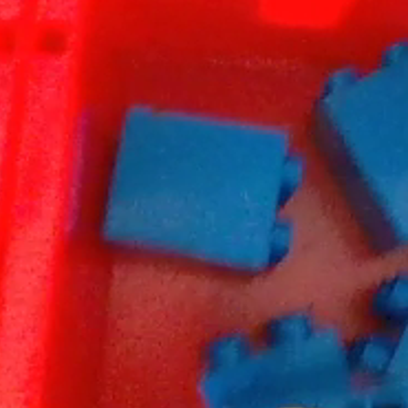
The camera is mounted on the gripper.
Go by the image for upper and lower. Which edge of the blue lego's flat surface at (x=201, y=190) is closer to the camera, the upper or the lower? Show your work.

Normal (right, down, forward): (0.04, -0.14, -0.99)
Result: lower

